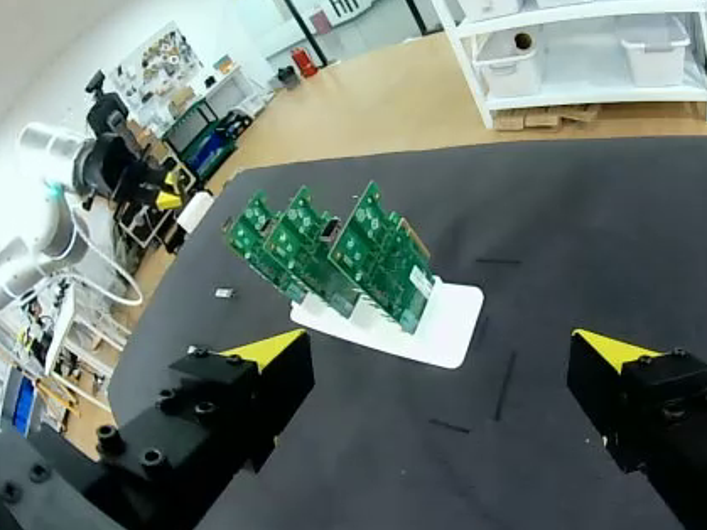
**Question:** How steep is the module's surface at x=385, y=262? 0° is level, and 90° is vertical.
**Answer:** 89°.

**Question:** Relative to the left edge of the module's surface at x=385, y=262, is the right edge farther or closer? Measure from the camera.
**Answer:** Farther.

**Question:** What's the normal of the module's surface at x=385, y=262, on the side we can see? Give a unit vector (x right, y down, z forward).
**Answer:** [0.72, 0.13, -0.69]

